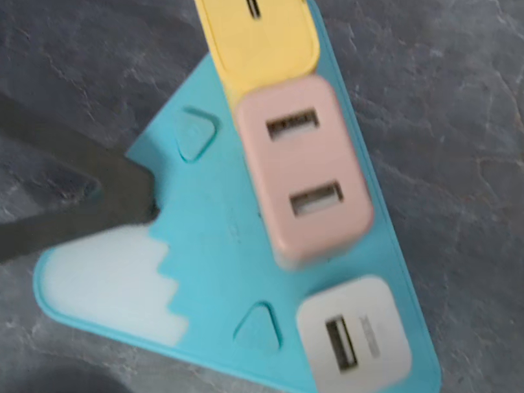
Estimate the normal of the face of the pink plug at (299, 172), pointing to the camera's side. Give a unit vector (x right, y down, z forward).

x=-0.08, y=-0.34, z=-0.94

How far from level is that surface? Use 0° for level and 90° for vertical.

14°.

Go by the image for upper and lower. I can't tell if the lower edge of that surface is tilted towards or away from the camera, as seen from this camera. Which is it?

Towards.

